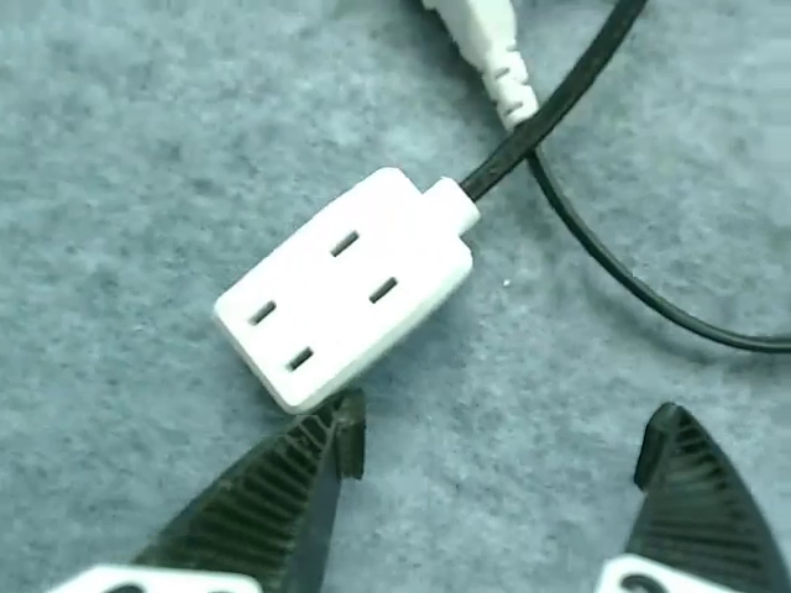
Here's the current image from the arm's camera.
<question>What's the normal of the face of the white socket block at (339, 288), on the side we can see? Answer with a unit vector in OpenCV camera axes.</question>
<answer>[-0.09, -0.07, -0.99]</answer>
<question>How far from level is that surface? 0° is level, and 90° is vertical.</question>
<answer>5 degrees</answer>
